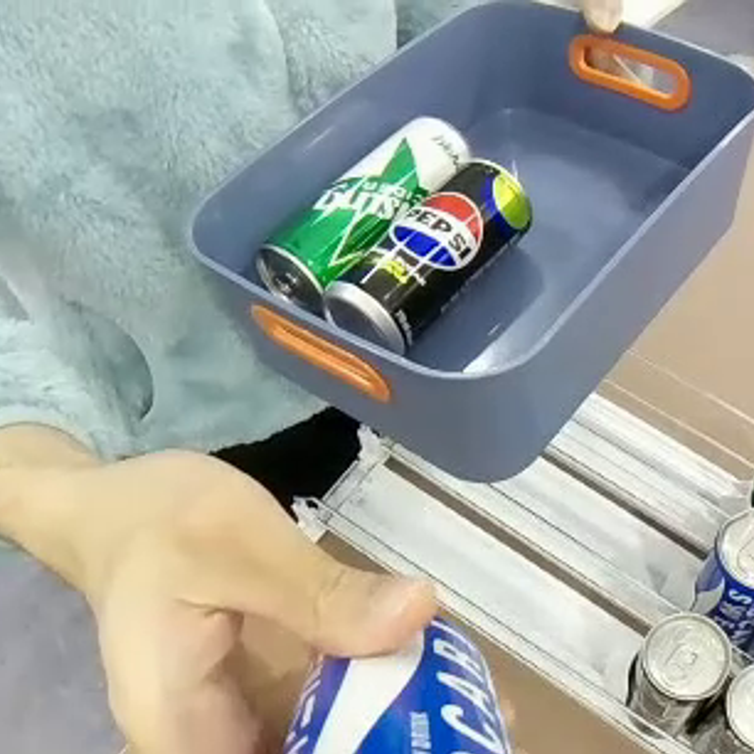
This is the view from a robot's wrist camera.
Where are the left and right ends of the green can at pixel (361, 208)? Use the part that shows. (272, 292) and (453, 127)
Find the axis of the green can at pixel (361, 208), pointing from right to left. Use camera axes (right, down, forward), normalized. x=-0.65, y=0.69, z=-0.33
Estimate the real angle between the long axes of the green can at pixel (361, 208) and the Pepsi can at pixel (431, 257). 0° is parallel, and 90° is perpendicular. 3°
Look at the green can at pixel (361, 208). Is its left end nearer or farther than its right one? Nearer
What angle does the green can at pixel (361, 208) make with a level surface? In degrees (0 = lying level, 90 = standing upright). 1°
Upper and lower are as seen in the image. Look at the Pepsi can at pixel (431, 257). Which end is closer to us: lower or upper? Lower
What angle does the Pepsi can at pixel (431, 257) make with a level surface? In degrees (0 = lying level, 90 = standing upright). 0°
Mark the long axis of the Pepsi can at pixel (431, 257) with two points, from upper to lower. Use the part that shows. (511, 174) and (352, 341)
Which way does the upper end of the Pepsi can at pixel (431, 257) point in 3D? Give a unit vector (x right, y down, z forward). x=0.61, y=-0.70, z=0.36
